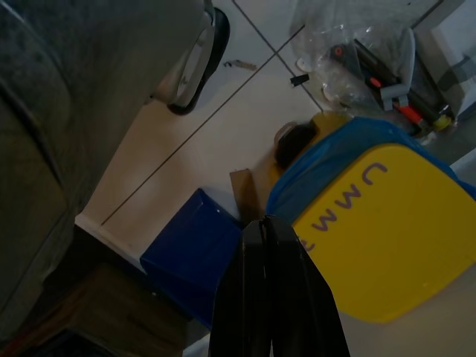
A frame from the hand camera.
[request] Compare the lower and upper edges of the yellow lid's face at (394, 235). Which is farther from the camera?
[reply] Lower.
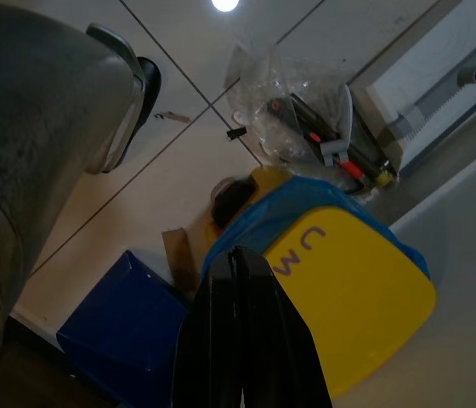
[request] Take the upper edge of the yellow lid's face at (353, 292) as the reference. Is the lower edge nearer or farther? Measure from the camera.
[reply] Farther.
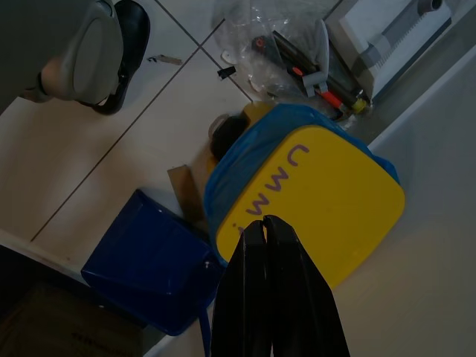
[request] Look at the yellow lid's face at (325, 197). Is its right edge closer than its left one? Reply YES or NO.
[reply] NO
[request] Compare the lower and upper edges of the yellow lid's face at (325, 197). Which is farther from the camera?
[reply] Lower.
